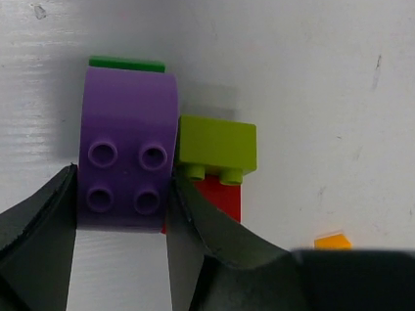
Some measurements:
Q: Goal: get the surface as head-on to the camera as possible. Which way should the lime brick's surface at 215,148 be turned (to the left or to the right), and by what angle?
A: Turn it 21 degrees left.
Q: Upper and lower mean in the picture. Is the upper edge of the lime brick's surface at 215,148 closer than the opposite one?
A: No.
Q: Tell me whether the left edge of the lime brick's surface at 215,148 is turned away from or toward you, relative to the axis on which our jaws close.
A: Toward.
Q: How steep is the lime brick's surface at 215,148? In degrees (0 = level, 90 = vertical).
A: 35 degrees.
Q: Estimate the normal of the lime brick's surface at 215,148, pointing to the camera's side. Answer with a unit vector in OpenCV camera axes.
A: x=0.33, y=-0.17, z=-0.93
